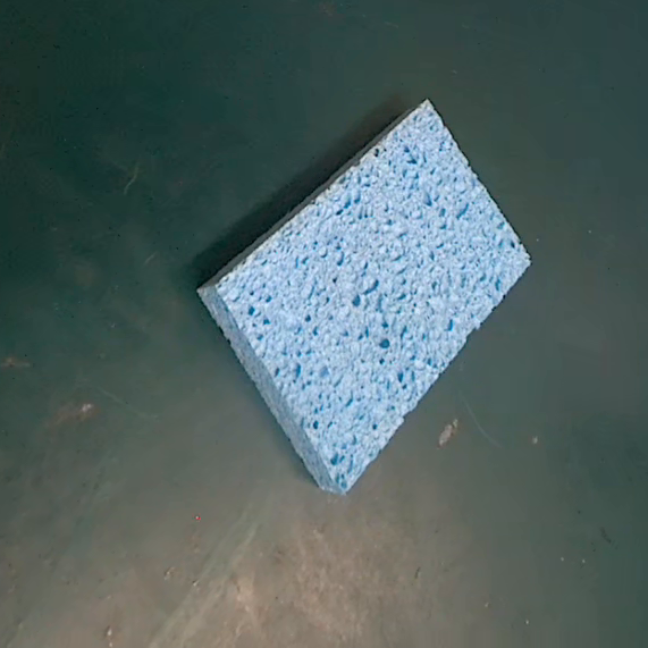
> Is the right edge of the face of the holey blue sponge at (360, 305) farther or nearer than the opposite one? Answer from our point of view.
farther
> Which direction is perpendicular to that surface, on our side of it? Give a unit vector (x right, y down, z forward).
(0.49, -0.05, -0.87)
